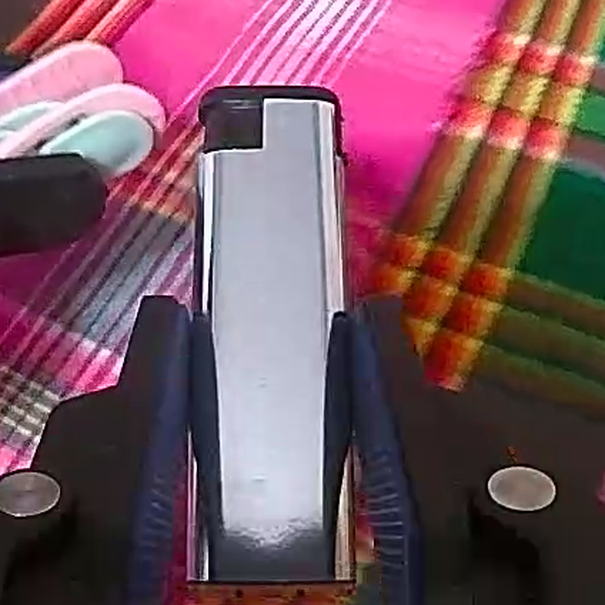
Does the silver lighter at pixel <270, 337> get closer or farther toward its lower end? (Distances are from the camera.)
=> Closer.
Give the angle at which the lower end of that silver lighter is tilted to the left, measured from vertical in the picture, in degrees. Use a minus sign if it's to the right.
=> 0
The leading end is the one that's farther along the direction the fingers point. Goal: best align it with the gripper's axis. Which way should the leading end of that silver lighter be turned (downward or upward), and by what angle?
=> Turn it downward by 43 degrees.
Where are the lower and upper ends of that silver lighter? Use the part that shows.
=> <271, 587> and <269, 86>
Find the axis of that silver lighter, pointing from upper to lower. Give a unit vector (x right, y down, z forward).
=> (0.02, 0.95, -0.32)
